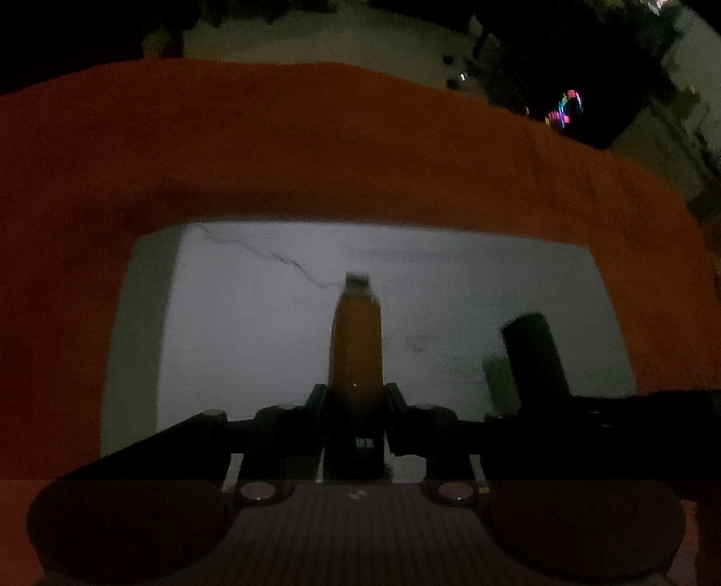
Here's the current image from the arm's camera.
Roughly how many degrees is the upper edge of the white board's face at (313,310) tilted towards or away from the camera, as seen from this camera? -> 23° away from the camera
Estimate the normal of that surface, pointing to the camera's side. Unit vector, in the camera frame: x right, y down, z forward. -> (0.19, -0.44, -0.88)
